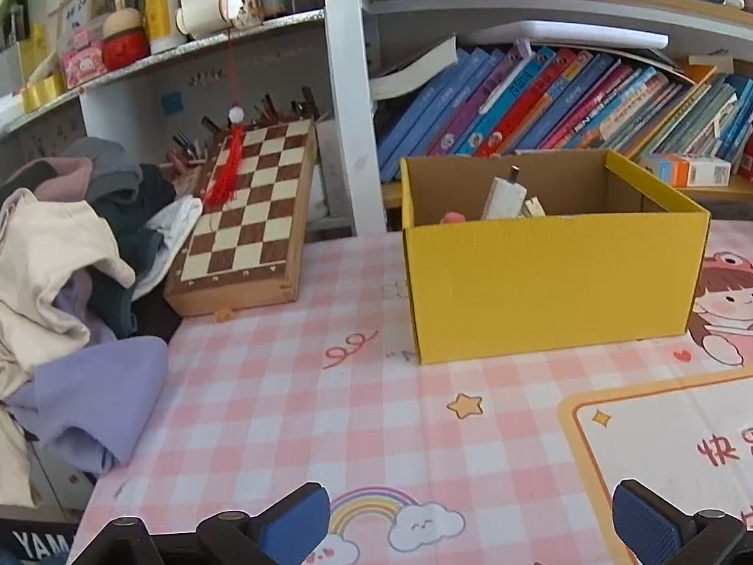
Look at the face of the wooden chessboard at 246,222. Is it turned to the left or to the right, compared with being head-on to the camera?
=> left
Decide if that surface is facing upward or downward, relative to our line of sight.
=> up
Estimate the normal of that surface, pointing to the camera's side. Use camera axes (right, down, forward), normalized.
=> (-0.15, -0.59, -0.80)
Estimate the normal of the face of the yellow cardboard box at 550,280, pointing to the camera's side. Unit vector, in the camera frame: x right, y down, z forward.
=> (-0.02, 0.49, -0.87)
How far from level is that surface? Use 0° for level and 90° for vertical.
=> 89 degrees
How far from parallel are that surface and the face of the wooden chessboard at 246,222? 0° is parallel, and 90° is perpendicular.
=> 66 degrees
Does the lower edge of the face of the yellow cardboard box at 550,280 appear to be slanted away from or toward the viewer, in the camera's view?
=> away
